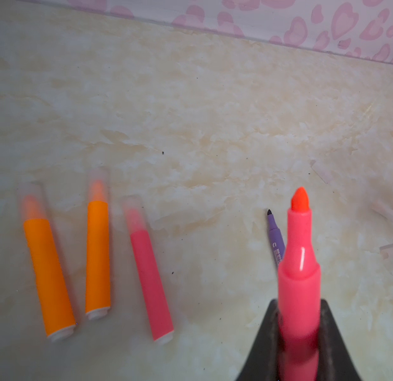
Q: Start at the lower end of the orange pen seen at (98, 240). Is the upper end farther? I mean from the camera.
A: yes
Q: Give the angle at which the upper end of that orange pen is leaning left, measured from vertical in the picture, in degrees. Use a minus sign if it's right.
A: -1
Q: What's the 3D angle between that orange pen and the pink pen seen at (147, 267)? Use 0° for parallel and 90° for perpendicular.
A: 8 degrees
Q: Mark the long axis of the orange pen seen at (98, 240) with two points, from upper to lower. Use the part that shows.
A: (99, 168) and (97, 318)
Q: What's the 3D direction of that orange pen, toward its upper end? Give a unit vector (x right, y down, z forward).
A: (-0.15, -0.85, 0.50)
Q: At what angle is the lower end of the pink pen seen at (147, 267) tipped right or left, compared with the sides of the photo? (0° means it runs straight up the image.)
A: 13 degrees right
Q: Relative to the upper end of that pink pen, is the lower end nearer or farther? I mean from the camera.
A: nearer
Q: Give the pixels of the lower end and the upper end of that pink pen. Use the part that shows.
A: (165, 343) and (130, 196)
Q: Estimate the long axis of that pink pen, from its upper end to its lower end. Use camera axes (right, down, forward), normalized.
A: (0.28, 0.82, -0.50)
